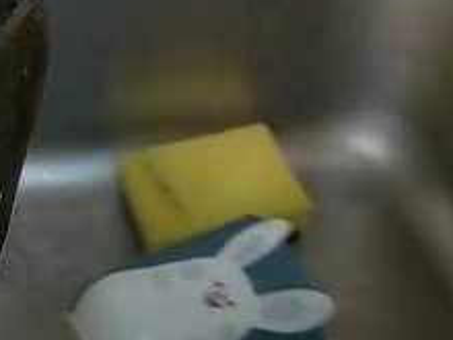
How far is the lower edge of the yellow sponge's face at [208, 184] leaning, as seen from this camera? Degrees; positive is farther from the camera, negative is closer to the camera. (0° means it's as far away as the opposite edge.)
-37
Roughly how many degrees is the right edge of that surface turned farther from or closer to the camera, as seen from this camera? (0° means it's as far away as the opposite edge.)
Farther from the camera by 7°.
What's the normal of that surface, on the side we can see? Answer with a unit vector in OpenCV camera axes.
(0.11, -0.61, -0.79)
